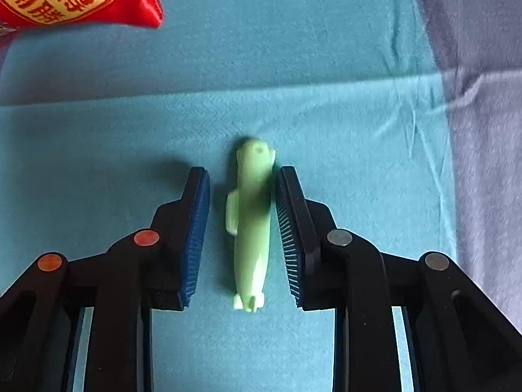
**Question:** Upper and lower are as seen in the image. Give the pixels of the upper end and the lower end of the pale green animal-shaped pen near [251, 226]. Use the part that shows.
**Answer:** [255, 139] and [246, 311]

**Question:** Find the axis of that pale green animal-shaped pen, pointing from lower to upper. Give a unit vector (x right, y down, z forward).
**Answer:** x=0.04, y=-1.00, z=0.01

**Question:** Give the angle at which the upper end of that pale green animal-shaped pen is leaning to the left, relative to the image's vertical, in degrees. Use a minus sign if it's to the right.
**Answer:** -3

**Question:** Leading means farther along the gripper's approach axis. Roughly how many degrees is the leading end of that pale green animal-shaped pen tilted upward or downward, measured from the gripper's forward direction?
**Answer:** up by 56°

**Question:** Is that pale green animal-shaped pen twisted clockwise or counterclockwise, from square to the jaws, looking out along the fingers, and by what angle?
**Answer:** CW by 3°

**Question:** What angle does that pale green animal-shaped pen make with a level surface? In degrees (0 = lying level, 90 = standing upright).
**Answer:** 1°

